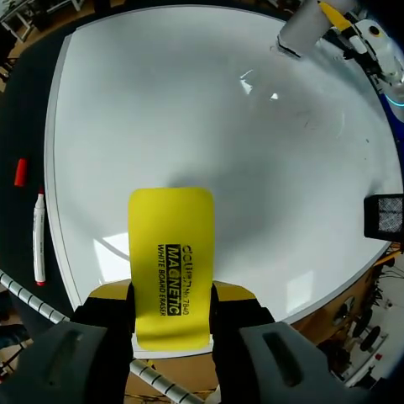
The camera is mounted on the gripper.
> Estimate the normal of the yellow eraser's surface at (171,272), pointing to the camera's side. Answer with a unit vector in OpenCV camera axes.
[0.18, -0.13, -0.97]
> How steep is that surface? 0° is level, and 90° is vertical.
6 deg
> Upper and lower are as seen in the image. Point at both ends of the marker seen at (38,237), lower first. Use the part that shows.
(41,285) and (41,189)
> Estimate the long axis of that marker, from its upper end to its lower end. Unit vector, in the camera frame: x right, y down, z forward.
[-0.12, 0.99, -0.06]
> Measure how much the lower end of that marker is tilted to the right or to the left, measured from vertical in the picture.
0 deg
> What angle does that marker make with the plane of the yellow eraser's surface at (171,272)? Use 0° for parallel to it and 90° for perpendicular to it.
5 deg
